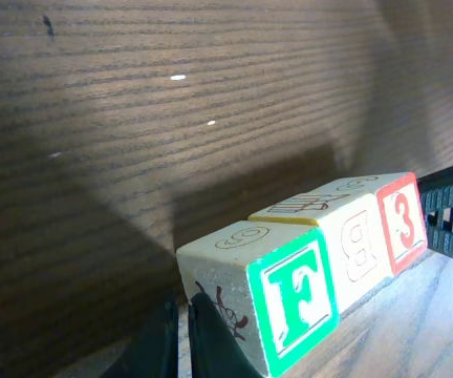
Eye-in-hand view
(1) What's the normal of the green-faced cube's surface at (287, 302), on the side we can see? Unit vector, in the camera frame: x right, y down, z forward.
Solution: x=0.62, y=-0.06, z=-0.78
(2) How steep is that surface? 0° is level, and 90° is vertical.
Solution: 3°.
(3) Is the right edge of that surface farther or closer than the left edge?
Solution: Farther.
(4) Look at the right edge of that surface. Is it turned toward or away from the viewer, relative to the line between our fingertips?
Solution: Away.
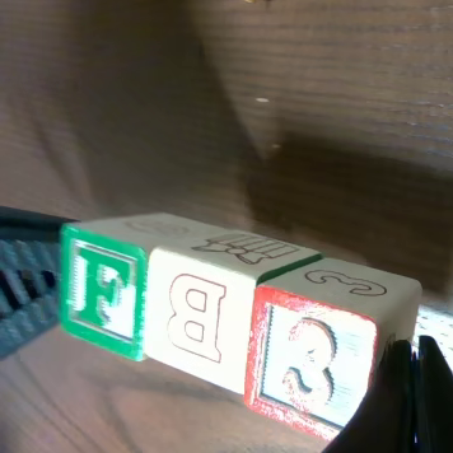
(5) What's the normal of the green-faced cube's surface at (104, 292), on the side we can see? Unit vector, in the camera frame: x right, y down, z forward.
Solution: x=-0.67, y=0.05, z=-0.74
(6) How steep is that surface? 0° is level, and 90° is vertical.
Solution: 8°.
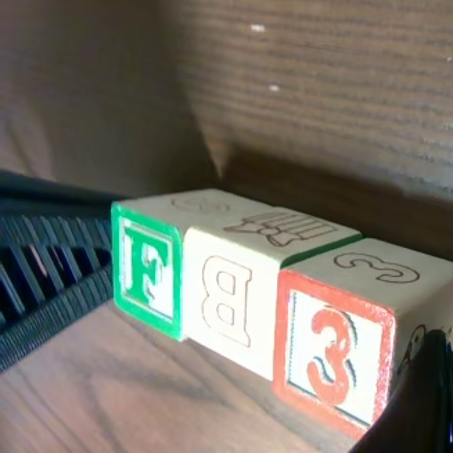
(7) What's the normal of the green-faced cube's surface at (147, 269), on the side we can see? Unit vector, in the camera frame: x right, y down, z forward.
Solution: x=-0.78, y=0.16, z=-0.61
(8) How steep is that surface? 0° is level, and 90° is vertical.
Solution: 1°.
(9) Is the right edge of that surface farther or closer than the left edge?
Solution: Closer.
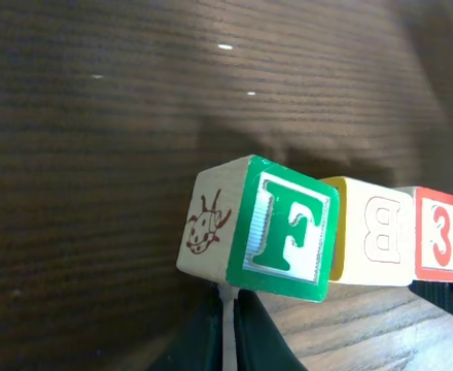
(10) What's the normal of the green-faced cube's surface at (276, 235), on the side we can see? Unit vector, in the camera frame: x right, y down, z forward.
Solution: x=0.39, y=-0.11, z=-0.91
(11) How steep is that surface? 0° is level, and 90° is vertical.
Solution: 5°.
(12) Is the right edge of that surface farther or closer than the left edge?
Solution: Farther.
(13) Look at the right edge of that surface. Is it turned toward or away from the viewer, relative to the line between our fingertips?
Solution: Away.
